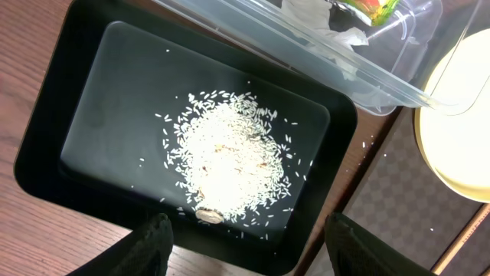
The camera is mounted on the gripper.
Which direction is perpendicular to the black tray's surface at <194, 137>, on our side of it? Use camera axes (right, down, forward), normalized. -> (0.06, 0.08, -1.00)
